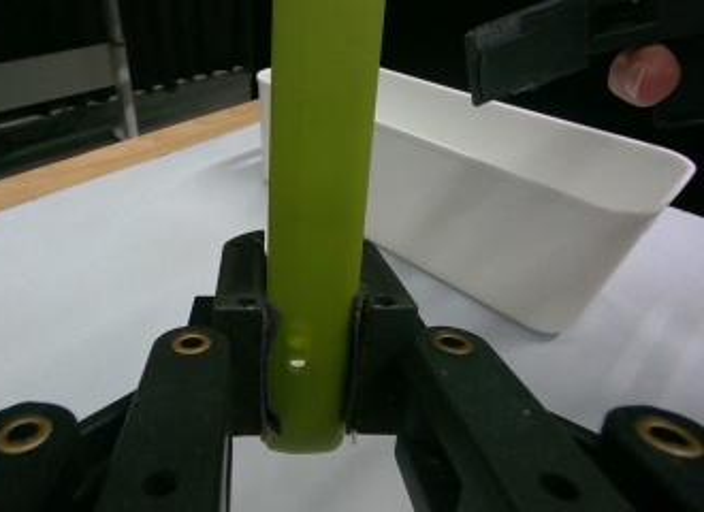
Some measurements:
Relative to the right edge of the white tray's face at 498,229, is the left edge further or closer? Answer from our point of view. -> Further.
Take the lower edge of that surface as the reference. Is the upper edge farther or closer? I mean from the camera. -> Closer.
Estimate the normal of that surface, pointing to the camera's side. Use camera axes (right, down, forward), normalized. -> (-0.63, 0.45, -0.64)
